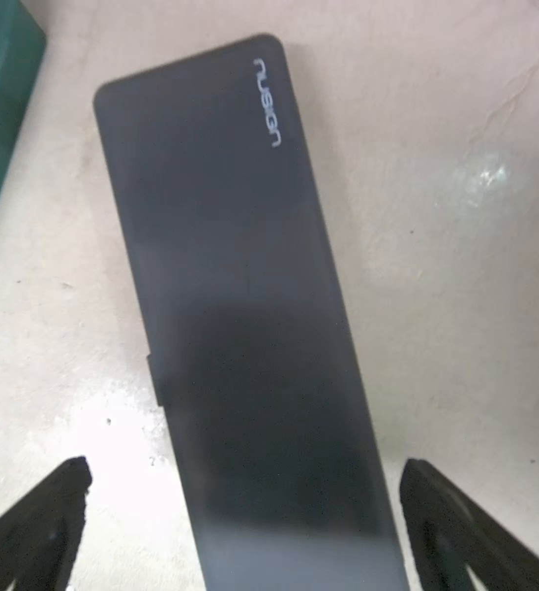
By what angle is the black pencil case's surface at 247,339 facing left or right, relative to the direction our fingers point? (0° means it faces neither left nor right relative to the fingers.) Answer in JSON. {"direction": "left", "degrees": 1}
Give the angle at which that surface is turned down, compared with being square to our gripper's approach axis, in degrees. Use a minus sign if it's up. -26
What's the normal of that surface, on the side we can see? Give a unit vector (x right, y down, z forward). (0.06, 0.01, -1.00)
